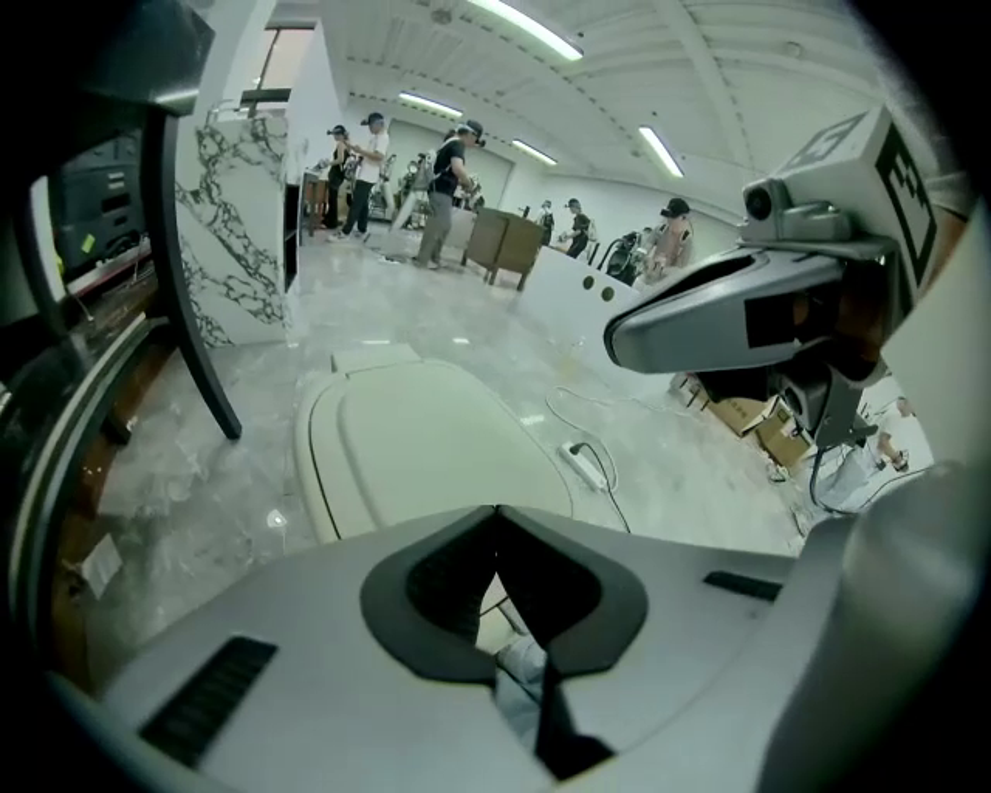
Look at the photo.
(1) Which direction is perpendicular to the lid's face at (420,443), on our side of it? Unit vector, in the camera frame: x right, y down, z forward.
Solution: [0.32, -0.72, -0.62]
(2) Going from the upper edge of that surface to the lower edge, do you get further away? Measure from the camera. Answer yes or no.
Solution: No
